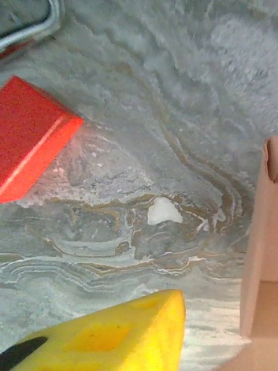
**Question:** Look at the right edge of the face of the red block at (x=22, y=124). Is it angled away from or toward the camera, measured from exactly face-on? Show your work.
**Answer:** Normal (right, down, forward): [-0.13, 0.08, -0.99]
Result: Toward the camera.

